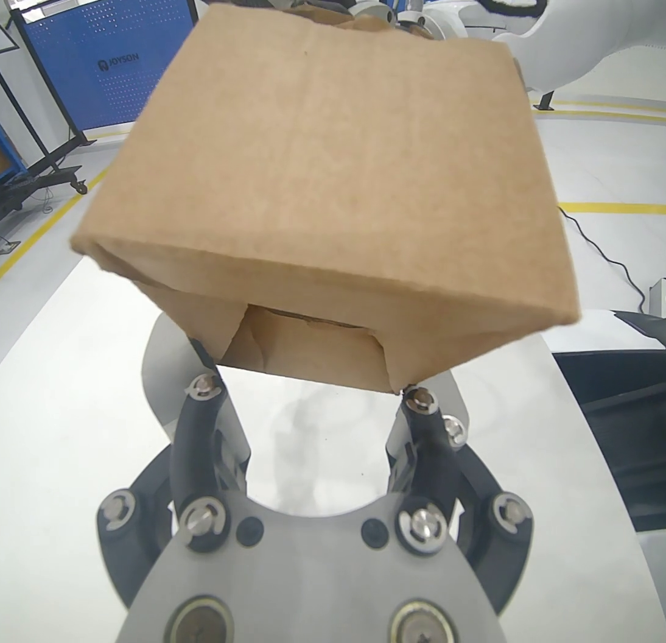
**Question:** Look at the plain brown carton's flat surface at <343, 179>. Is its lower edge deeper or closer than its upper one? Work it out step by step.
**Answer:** Normal (right, down, forward): (0.07, -0.35, -0.93)
Result: closer

